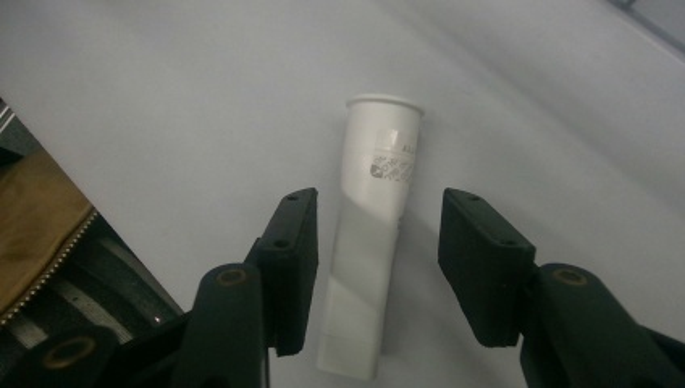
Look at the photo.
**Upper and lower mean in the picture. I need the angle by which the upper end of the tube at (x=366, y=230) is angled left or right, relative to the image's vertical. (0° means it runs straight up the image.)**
9° right

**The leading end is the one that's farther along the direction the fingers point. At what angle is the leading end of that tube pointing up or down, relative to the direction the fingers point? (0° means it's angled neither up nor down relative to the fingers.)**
74° up

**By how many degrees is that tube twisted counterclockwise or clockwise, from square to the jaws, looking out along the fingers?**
9° clockwise

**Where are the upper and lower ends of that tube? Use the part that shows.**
(x=389, y=95) and (x=342, y=375)

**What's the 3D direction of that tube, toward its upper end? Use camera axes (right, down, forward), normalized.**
x=0.16, y=-0.99, z=-0.04

